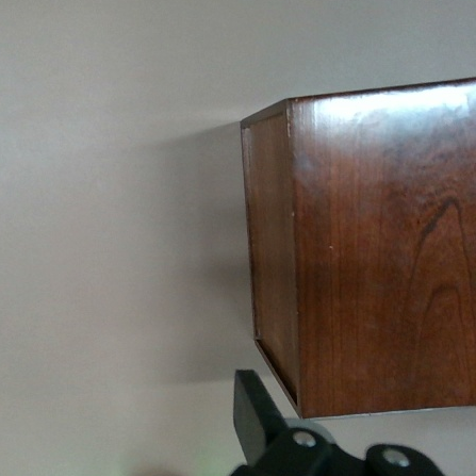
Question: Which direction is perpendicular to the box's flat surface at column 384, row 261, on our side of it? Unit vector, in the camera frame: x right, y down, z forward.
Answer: (0.21, 0.17, -0.96)

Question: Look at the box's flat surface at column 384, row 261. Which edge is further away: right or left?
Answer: Right

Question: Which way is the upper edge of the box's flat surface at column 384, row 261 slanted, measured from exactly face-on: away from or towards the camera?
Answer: Towards

